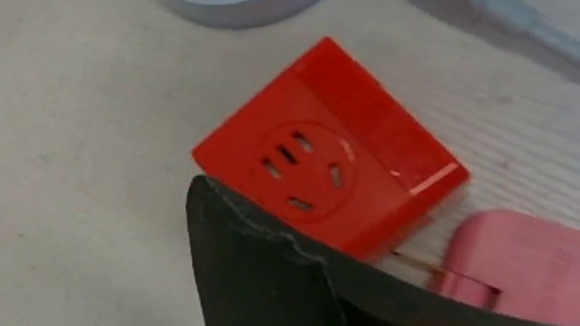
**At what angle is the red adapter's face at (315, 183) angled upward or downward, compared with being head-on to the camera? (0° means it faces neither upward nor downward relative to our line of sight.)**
6° upward.

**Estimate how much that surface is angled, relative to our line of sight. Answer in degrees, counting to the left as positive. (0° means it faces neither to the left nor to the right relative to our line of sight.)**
9

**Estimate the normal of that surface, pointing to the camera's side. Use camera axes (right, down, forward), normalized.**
(-0.19, -0.13, -0.97)

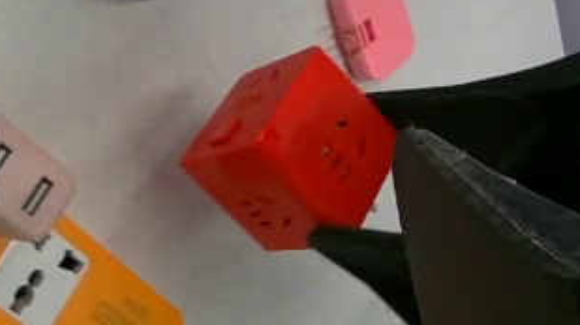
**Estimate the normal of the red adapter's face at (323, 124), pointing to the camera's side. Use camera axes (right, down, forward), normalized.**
(0.61, -0.12, -0.78)

